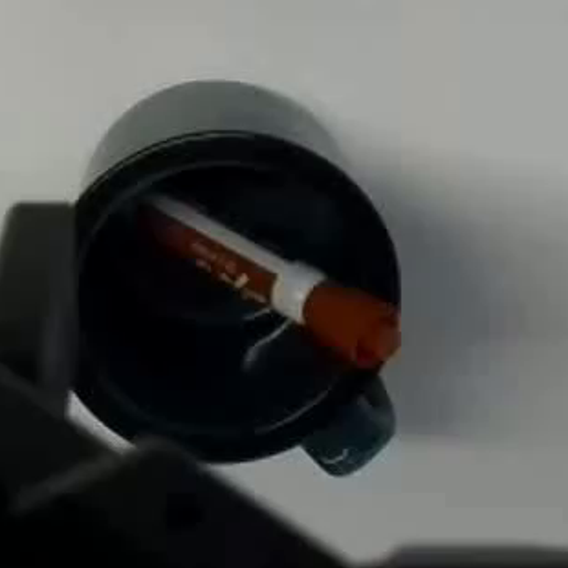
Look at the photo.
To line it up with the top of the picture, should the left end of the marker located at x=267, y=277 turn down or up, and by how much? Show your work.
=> Ends: left x=140, y=205; right x=396, y=351
Result: Turn it down by 30 degrees.
